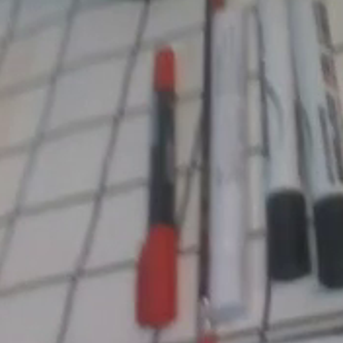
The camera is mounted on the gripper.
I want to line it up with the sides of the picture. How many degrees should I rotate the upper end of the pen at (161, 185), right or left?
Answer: turn it left by 1°
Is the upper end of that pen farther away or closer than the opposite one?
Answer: farther away
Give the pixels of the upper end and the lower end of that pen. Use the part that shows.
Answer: (165, 47) and (158, 328)
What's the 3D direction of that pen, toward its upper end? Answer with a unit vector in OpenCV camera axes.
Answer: (0.01, -0.78, 0.62)
